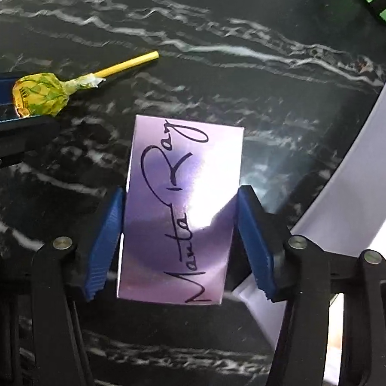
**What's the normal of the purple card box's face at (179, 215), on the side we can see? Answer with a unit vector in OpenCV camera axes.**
[0.15, 0.09, -0.98]

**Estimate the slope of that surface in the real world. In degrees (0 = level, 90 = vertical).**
3°.

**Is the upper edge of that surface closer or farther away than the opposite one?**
Closer.

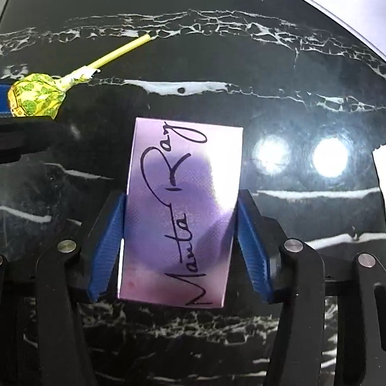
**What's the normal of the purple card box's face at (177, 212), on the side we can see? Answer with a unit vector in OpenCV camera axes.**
[0.04, 0.04, -1.00]

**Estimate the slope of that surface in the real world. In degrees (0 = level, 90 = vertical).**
5°.

